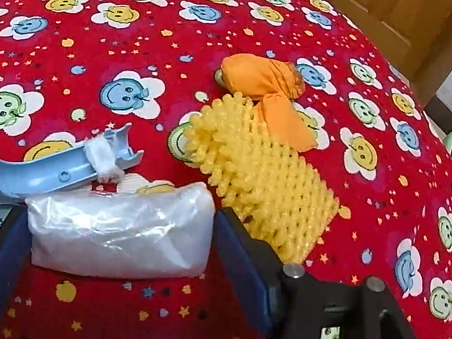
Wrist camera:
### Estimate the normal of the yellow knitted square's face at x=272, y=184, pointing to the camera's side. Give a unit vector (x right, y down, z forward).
[0.46, -0.38, -0.80]

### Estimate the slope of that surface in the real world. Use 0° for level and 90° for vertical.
12 degrees

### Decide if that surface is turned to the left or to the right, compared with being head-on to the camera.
Right

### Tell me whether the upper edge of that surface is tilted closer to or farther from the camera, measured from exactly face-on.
Farther

